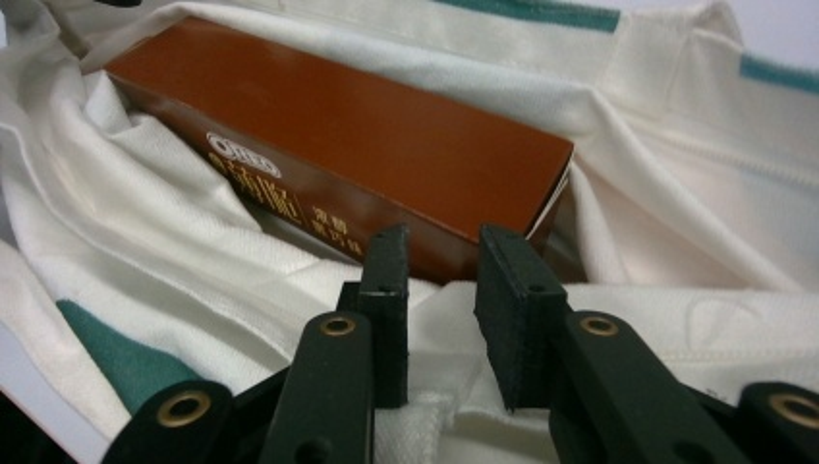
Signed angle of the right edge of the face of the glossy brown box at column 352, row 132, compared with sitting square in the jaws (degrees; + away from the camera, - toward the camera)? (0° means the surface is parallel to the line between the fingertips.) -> -6
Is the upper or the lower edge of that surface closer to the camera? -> lower
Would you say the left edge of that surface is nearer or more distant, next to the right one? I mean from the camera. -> more distant
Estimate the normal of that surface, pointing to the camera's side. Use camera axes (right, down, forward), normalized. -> [-0.09, -0.55, -0.83]
